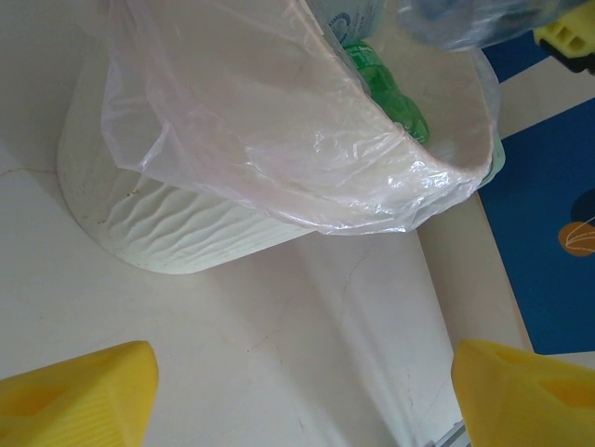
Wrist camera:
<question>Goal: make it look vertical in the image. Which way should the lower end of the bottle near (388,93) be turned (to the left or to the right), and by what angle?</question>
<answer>turn it left by 37 deg</answer>
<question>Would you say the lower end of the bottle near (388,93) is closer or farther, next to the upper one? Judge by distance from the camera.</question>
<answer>closer</answer>
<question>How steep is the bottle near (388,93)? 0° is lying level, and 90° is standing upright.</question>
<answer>13 deg</answer>
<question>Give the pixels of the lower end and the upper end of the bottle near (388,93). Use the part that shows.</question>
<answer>(425,142) and (350,42)</answer>
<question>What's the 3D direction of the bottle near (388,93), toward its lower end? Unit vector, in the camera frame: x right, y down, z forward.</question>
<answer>(0.48, 0.83, -0.27)</answer>
